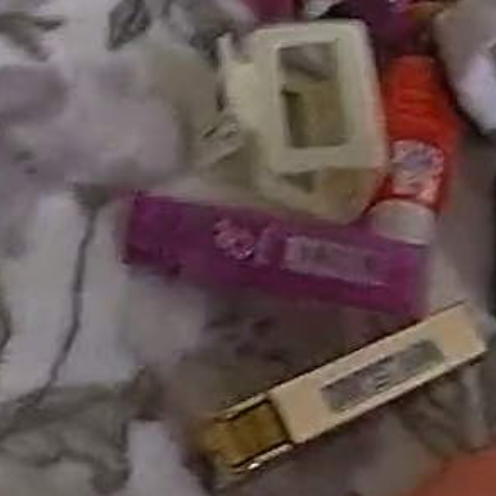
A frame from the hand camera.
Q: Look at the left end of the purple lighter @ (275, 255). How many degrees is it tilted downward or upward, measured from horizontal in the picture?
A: 11 deg up.
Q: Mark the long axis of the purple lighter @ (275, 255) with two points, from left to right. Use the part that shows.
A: (122, 226) and (428, 284)
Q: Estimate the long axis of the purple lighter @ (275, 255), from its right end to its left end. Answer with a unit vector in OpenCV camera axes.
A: x=-0.98, y=-0.18, z=0.02
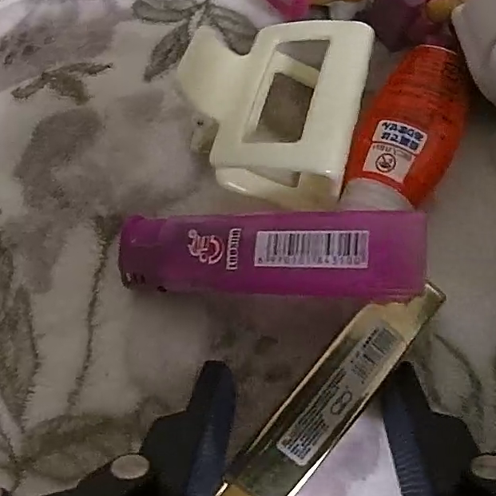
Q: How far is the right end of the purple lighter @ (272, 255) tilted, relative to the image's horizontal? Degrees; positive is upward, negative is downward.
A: -1
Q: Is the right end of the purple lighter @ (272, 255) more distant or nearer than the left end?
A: Nearer.
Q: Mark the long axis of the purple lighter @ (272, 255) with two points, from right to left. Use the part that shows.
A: (426, 256) and (119, 253)
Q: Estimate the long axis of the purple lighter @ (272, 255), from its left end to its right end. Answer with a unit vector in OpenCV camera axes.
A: x=0.90, y=0.01, z=-0.43
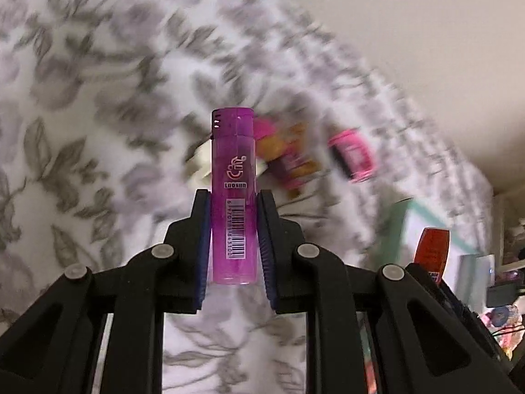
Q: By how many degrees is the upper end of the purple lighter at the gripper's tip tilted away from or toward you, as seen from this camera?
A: 0 deg.
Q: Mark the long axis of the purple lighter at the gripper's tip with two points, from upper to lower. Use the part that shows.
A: (231, 107) and (234, 284)
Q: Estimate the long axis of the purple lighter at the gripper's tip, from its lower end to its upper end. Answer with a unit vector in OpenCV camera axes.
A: x=-0.03, y=-1.00, z=0.00
